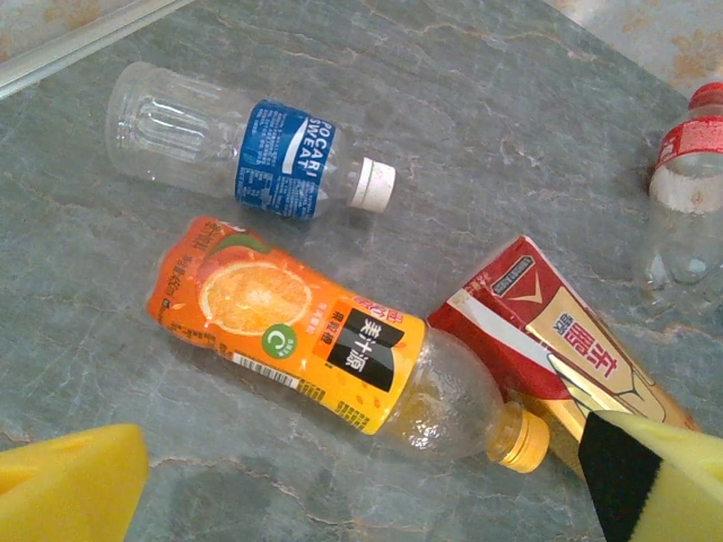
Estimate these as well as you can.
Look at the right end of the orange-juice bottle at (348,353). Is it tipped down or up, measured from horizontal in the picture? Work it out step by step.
Ends: right (542,458); left (165,254)
Result: Down
